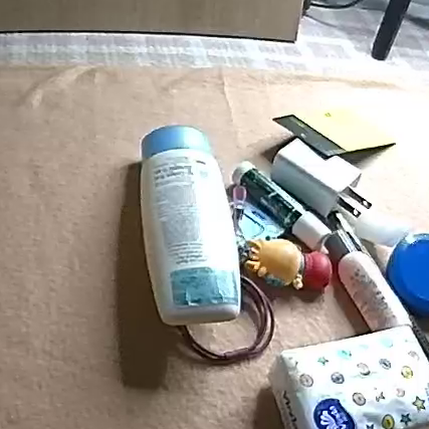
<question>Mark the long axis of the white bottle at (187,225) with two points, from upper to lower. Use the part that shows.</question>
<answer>(168,126) and (205,324)</answer>
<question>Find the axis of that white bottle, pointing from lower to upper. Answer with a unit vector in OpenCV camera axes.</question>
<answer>[-0.16, -0.69, 0.71]</answer>
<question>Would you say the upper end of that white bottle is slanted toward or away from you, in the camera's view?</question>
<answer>away</answer>
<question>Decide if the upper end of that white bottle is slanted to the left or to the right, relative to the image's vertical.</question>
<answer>left</answer>
